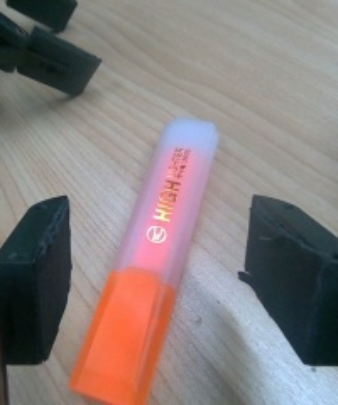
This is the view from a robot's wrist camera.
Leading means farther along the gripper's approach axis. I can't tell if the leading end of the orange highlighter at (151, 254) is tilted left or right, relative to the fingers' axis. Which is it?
Right.
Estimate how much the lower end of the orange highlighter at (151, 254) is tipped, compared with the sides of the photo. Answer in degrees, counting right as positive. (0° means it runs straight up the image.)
-18
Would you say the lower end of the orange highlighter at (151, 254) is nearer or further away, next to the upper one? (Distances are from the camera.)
Nearer.
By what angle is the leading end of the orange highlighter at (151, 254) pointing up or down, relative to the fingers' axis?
Up by 39°.
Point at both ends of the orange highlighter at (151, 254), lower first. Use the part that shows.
(104, 402) and (194, 118)
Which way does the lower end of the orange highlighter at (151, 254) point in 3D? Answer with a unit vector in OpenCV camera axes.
x=-0.25, y=0.80, z=-0.55
